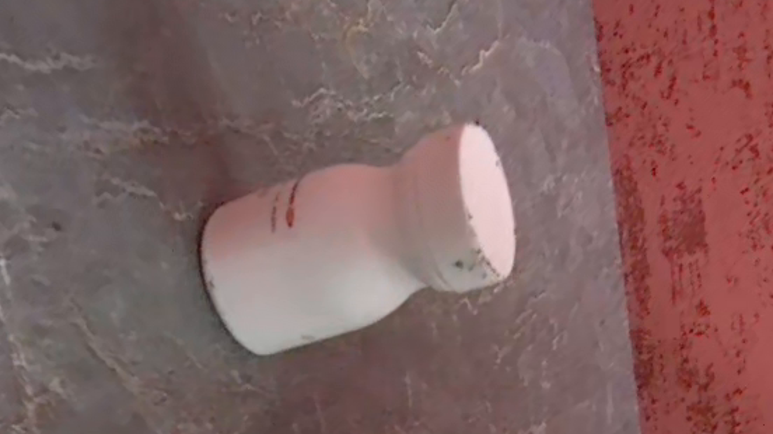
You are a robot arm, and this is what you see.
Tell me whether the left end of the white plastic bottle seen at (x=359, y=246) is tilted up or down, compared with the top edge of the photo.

Down.

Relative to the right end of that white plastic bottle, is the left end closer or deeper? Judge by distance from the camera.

Deeper.

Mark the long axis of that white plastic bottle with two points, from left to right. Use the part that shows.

(x=211, y=299) and (x=509, y=193)

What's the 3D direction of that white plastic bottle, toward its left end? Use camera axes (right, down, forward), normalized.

x=-0.87, y=0.28, z=0.40

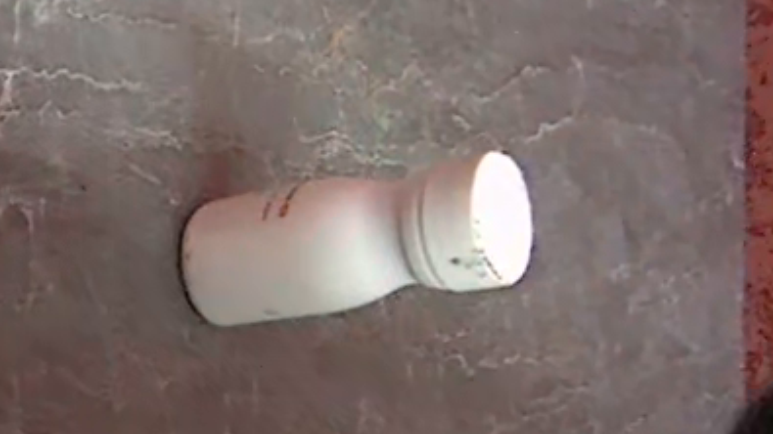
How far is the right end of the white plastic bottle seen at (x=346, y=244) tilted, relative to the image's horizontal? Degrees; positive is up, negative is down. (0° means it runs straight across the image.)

11

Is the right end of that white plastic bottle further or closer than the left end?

Closer.

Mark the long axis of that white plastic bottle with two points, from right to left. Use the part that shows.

(x=531, y=209) and (x=183, y=276)

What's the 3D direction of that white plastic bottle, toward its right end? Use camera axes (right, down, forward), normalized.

x=0.91, y=-0.17, z=-0.38

